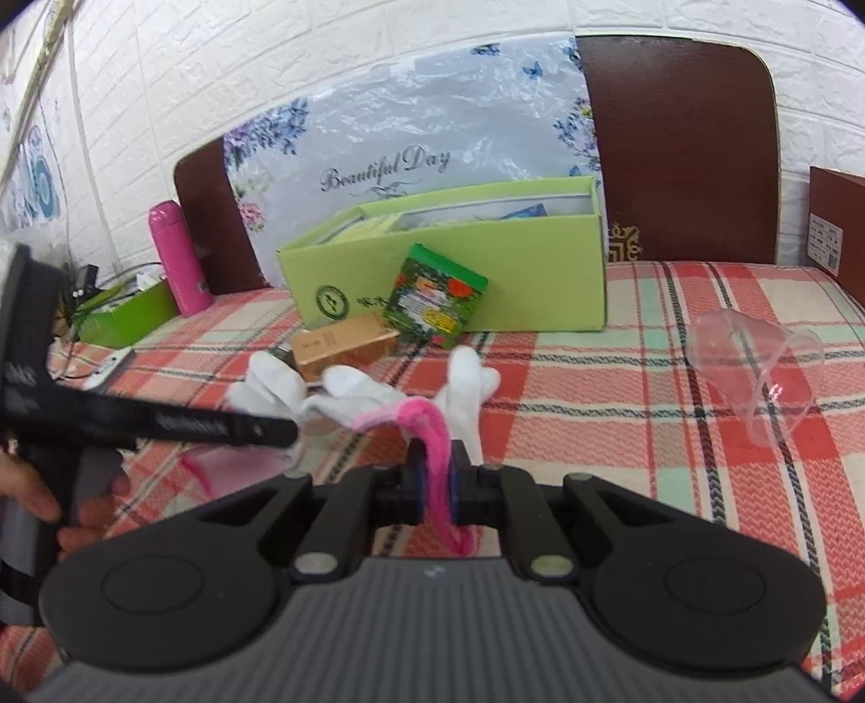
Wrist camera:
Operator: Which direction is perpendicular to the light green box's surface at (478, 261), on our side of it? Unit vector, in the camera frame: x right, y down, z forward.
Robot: x=-0.34, y=0.58, z=-0.74
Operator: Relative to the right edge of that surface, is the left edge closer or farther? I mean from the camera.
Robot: farther
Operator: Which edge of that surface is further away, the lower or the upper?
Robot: lower
